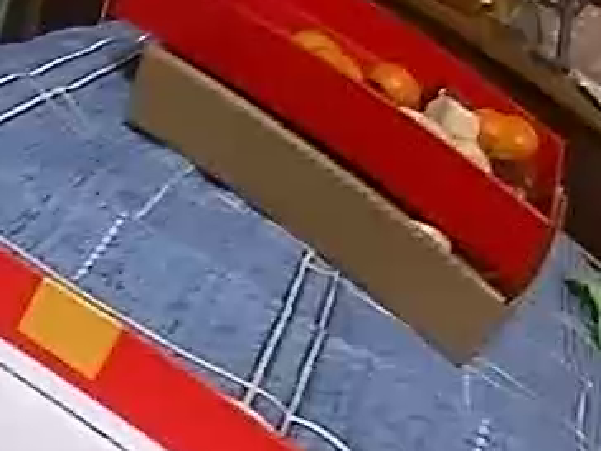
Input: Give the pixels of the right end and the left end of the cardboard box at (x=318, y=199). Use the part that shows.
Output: (x=492, y=340) and (x=132, y=74)
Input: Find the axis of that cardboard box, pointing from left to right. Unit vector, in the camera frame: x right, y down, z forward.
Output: [0.81, 0.56, -0.17]
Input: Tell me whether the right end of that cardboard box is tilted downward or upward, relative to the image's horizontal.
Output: downward
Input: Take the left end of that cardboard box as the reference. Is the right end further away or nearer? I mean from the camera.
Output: nearer
